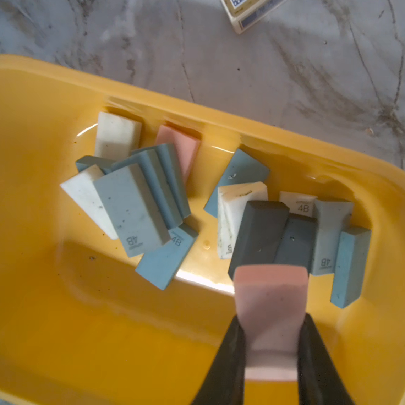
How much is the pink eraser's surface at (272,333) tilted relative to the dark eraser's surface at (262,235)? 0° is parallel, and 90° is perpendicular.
19 deg
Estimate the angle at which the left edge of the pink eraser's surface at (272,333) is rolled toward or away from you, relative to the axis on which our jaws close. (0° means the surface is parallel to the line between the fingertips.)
0 deg
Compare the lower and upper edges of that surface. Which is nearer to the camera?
the upper edge
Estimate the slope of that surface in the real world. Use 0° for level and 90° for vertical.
11 deg
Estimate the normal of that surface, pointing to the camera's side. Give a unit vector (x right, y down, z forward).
[-0.26, 0.38, -0.89]
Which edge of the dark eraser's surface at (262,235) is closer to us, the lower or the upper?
the upper edge
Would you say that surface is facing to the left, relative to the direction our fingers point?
no
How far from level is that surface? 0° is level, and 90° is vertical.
24 deg
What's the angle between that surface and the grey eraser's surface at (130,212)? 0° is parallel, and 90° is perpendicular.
26 deg
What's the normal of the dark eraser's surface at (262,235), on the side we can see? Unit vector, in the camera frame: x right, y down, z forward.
[0.05, 0.32, -0.95]
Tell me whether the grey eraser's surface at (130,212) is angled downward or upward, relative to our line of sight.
downward
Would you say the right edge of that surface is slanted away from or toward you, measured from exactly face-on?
toward me
